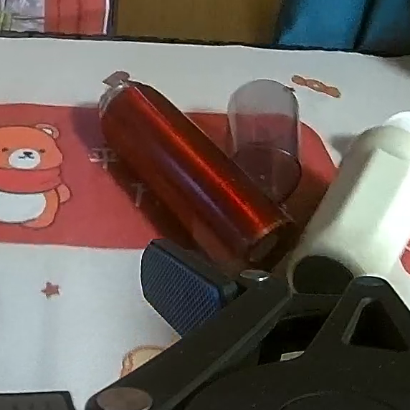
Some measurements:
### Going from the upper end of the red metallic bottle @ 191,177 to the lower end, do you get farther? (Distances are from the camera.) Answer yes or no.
no

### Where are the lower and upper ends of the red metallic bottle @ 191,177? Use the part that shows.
272,263 and 105,93

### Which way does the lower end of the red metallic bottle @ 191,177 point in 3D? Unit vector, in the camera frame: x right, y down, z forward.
(0.61, 0.62, -0.49)

